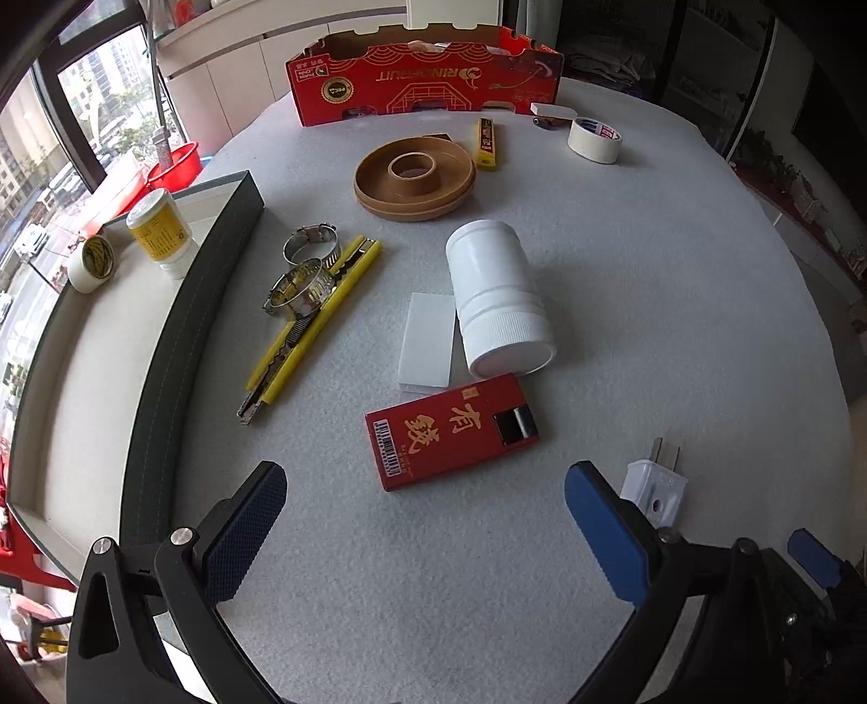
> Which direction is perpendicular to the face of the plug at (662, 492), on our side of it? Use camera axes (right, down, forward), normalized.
x=-0.08, y=-0.34, z=-0.94
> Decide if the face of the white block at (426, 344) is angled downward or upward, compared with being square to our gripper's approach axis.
Upward.
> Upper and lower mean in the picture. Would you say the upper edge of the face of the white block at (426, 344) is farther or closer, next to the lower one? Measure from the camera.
Farther.
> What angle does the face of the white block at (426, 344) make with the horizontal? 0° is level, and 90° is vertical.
1 deg.
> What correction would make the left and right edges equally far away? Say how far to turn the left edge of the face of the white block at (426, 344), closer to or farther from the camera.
Turn it 2 deg closer to the camera.
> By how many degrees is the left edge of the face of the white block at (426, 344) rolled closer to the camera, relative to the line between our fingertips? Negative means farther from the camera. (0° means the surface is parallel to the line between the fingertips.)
-3
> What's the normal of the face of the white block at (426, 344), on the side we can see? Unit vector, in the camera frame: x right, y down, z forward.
x=-0.02, y=-0.46, z=-0.89
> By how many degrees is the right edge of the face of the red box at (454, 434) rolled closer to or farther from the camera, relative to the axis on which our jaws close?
2 deg closer to the camera.
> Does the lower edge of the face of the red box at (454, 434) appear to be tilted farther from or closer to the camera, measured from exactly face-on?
Closer to the camera.
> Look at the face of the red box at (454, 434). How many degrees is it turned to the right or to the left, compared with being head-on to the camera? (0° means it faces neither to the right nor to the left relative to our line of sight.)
4 deg to the right.
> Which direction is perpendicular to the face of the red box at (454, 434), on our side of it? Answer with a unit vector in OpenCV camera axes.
x=0.00, y=-0.44, z=-0.90
